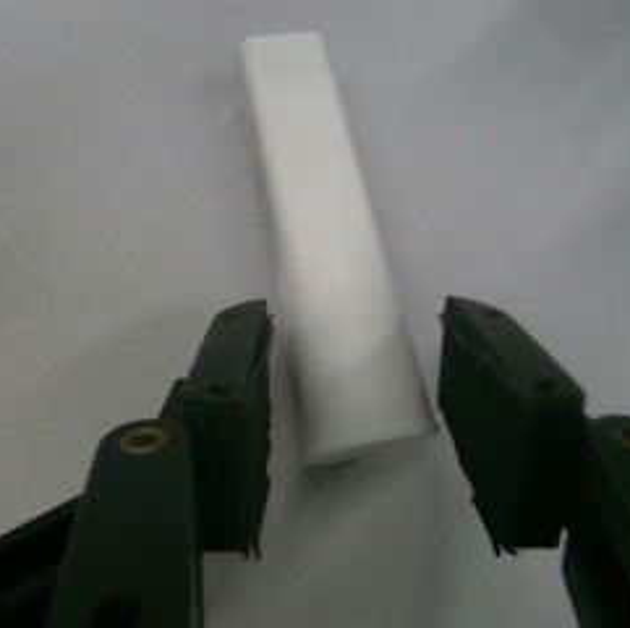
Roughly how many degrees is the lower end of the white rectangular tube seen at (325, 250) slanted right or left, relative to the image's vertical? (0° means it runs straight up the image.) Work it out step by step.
Ends: lower (368, 453); upper (279, 32)
Result: 12° right
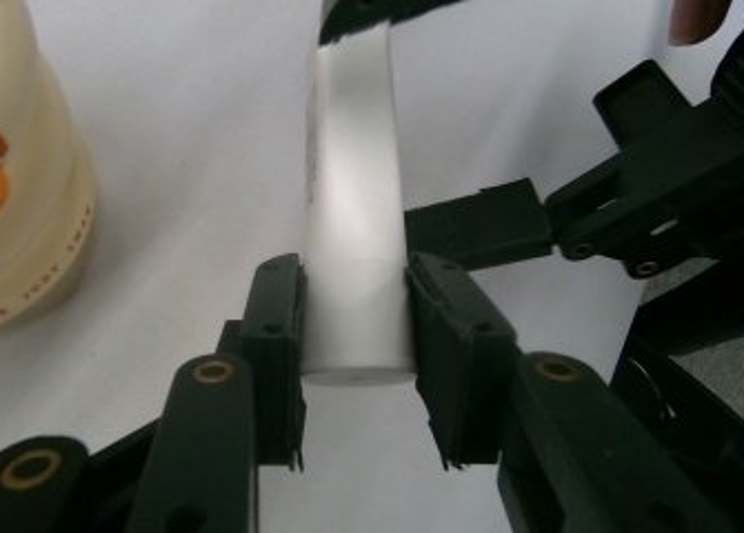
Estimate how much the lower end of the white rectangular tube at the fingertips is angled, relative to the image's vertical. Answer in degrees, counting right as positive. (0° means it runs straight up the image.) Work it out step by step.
Ends: lower (356, 385); upper (352, 27)
Result: 1
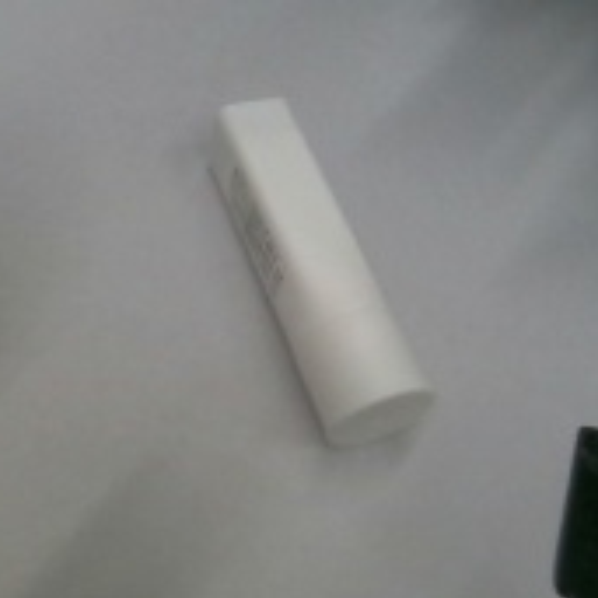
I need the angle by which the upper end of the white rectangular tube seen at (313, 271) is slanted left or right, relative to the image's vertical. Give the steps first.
Ends: upper (235, 103); lower (388, 434)
Result: 25° left
